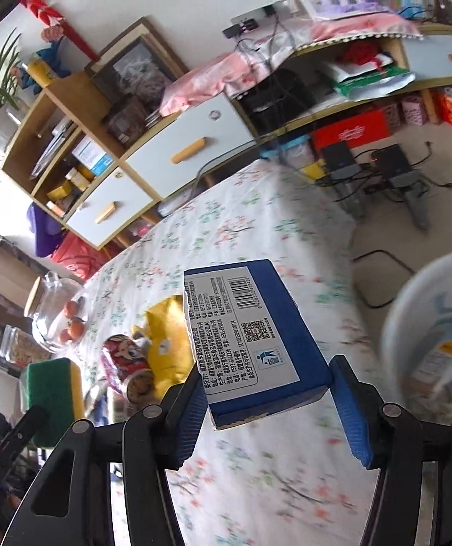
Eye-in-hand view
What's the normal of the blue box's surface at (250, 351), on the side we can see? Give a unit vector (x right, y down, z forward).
x=0.07, y=-0.71, z=-0.70
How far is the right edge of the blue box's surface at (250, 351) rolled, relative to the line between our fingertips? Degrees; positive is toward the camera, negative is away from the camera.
-11
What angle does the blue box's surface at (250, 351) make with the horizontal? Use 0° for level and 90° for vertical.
38 degrees
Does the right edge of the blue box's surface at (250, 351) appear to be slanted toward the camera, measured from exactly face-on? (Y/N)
N
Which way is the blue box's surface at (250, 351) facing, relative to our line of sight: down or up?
up
